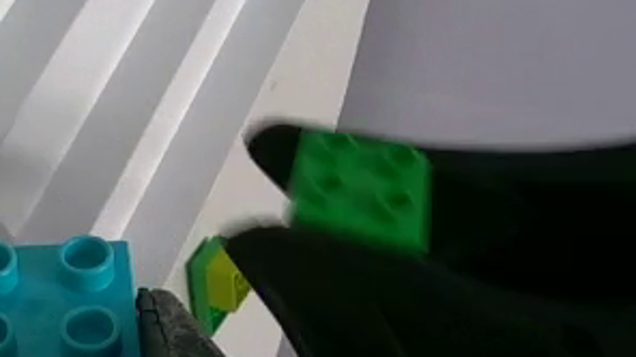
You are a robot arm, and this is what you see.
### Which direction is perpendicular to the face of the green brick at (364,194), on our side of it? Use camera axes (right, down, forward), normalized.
(0.18, -0.54, -0.82)

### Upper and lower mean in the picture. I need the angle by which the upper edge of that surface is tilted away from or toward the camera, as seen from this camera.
away by 32°

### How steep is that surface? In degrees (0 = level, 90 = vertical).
74°

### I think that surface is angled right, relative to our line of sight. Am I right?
yes

